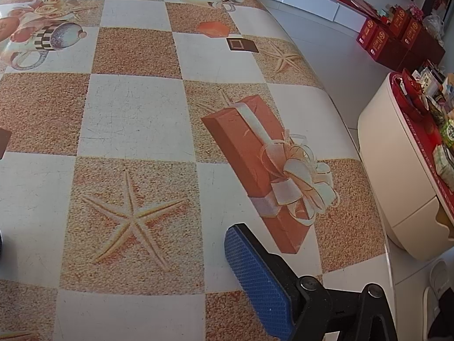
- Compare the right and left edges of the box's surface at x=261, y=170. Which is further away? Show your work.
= Normal (right, down, forward): [0.30, -0.51, -0.81]
Result: the right edge
